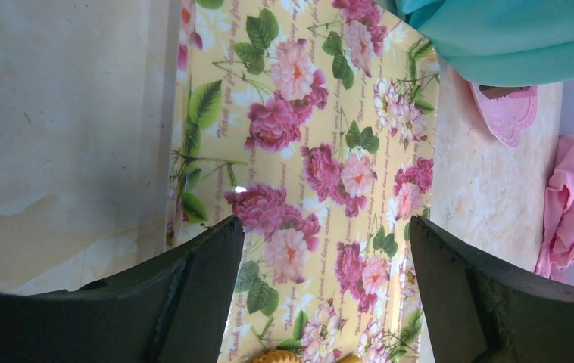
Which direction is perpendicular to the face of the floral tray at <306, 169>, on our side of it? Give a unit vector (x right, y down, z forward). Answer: (0.59, 0.05, -0.80)
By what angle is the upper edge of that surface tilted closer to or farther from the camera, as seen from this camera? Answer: Closer to the camera by 2°.
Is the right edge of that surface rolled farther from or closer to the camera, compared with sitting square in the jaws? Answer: Farther from the camera.
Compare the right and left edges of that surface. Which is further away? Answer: The right edge.
